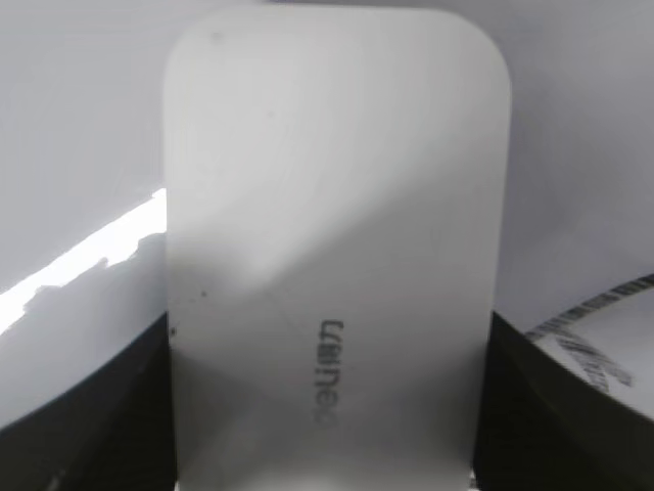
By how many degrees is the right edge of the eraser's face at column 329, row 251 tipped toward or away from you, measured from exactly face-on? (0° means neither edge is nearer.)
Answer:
2 degrees away
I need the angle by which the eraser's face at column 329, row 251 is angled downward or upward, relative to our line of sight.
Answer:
13 degrees down
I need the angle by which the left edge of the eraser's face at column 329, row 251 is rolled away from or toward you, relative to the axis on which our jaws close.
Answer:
0 degrees
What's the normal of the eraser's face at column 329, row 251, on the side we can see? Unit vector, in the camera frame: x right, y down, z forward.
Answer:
x=0.03, y=0.22, z=-0.98
